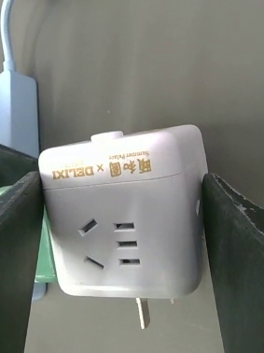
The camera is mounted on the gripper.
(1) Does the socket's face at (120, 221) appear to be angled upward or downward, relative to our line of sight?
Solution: down
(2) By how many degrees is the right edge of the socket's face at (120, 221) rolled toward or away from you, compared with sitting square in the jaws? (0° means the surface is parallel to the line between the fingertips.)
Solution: toward by 18 degrees
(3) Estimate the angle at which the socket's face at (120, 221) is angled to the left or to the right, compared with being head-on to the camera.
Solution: left by 21 degrees
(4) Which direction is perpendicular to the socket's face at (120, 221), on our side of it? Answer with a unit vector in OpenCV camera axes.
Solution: (-0.30, 0.23, -0.92)
